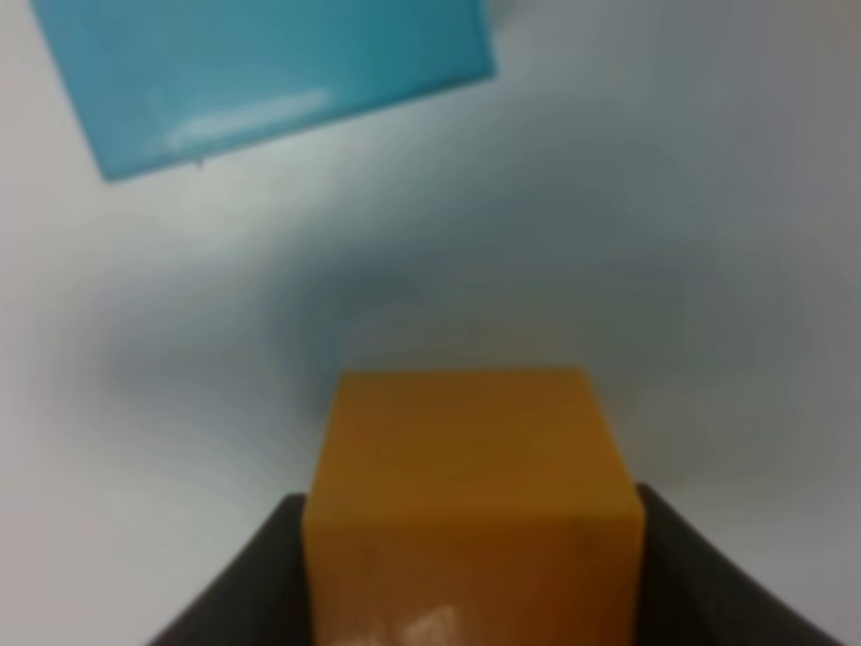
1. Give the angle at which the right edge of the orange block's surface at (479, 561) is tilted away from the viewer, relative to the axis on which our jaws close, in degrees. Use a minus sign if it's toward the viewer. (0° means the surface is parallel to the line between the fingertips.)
1
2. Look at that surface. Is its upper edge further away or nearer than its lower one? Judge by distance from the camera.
nearer
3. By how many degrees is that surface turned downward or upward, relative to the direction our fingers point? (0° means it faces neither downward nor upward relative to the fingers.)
7 degrees upward
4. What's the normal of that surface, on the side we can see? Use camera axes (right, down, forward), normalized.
x=0.05, y=0.27, z=-0.96
